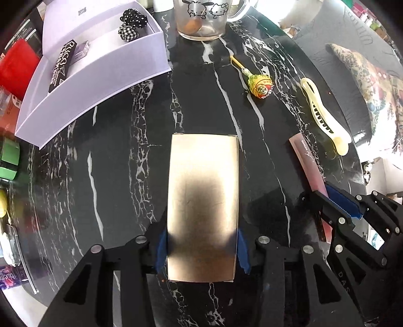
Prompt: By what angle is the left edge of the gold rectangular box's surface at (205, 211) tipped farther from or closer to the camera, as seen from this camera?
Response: closer by 4 deg

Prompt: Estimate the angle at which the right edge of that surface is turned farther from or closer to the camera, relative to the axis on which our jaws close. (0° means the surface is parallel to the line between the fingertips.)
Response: farther by 1 deg

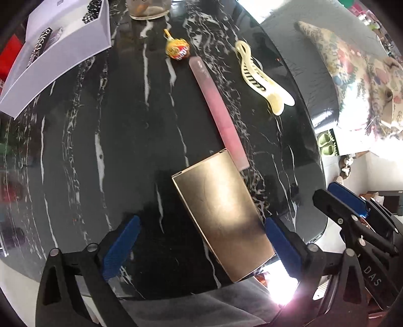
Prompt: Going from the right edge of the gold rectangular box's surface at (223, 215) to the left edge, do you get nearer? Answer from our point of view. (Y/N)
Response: Y

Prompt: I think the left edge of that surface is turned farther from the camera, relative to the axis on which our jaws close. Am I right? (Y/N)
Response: N

